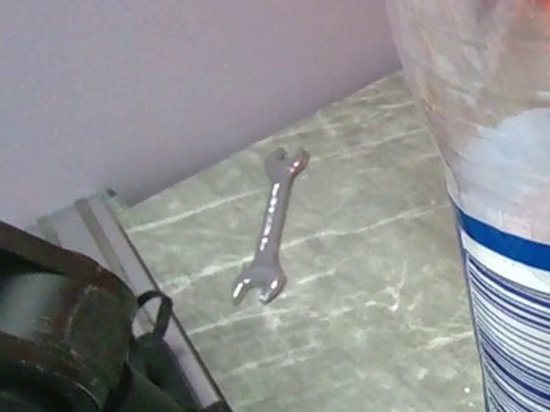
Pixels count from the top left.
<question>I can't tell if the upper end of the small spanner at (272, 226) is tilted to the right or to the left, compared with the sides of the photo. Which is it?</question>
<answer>Right</answer>
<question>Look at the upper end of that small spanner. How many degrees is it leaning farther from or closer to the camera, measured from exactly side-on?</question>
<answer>48° farther</answer>
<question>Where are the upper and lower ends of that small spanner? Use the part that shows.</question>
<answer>(287, 144) and (257, 306)</answer>
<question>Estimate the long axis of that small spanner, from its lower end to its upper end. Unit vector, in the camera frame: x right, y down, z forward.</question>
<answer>[0.14, -0.64, 0.75]</answer>
